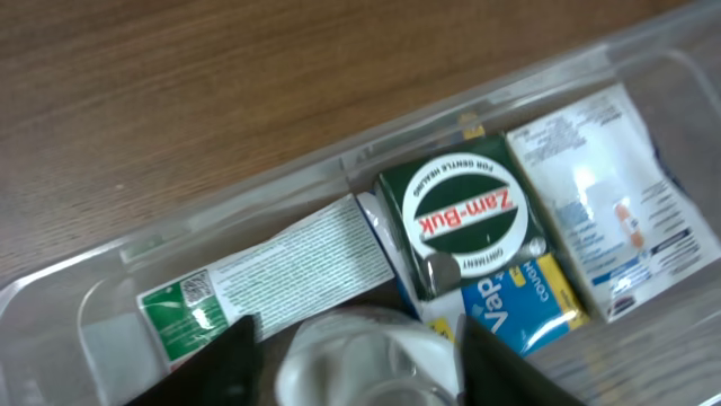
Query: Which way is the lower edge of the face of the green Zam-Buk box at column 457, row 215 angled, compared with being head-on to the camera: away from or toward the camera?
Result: Toward the camera.
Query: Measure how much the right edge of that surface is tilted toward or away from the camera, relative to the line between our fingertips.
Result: 4 deg toward the camera.
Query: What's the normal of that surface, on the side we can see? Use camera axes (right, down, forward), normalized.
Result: x=-0.07, y=-0.23, z=-0.97
